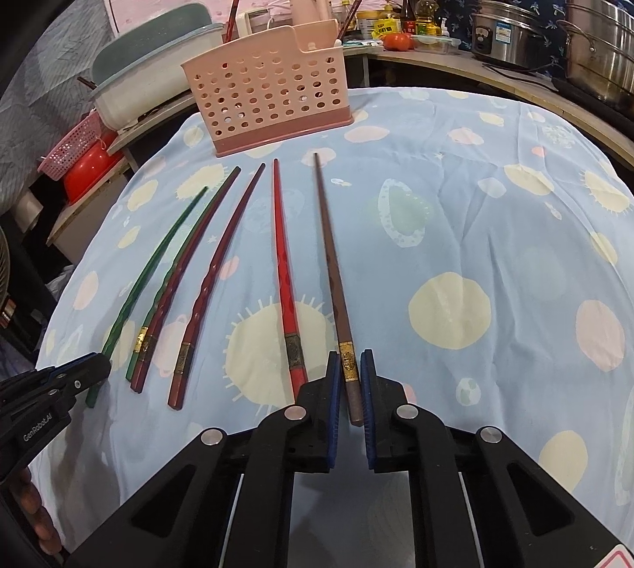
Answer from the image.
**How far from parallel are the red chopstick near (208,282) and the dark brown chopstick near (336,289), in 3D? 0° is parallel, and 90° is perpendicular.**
11°

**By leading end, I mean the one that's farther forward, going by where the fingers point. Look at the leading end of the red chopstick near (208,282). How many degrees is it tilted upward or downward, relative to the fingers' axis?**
Upward by 41°

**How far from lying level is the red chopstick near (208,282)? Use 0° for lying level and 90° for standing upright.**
2°

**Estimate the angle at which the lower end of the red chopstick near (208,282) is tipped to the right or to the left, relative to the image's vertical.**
To the left by 20°

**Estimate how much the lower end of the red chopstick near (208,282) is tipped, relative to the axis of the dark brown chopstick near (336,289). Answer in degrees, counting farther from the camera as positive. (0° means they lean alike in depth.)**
7

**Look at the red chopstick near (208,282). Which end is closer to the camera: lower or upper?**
The lower end

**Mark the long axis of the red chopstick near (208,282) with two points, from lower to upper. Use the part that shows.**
(174,409) and (263,163)

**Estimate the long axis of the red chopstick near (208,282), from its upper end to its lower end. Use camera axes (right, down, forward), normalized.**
[-0.09, 0.81, -0.58]

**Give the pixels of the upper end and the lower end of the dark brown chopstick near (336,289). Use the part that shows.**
(315,153) and (359,425)

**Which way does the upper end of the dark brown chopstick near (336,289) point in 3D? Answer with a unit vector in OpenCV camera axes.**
[-0.09, -0.78, 0.61]

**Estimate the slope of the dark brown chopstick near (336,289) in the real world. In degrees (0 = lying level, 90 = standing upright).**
2°

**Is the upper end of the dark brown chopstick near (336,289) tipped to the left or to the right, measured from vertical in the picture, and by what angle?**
To the left by 9°

